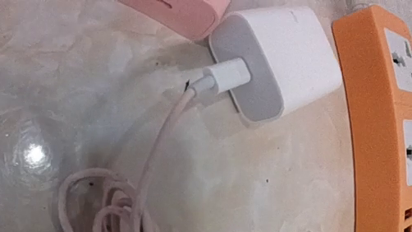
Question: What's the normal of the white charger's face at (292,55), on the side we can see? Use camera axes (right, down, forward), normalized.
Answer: x=0.41, y=-0.17, z=-0.90

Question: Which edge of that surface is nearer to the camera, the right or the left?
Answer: left

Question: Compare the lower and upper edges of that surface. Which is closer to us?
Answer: lower

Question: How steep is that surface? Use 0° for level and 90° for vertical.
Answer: 0°

